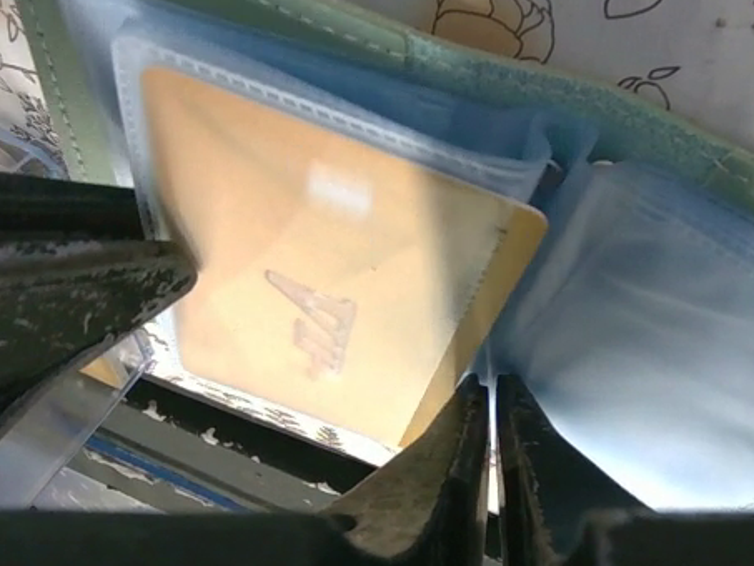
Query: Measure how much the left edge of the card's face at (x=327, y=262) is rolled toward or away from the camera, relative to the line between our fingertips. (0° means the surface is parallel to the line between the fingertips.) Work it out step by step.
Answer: Normal (right, down, forward): x=-0.32, y=0.73, z=-0.61
Line between the fingertips: x=0.99, y=-0.01, z=-0.17
Result: Away by 12°.
